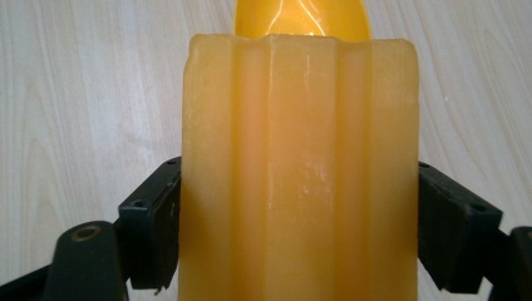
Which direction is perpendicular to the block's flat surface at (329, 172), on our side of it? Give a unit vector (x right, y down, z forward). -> x=0.05, y=0.01, z=-1.00
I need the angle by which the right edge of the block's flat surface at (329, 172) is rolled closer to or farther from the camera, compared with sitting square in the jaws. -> 2 degrees farther
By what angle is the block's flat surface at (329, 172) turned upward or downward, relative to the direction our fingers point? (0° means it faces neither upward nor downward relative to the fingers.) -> 18 degrees up
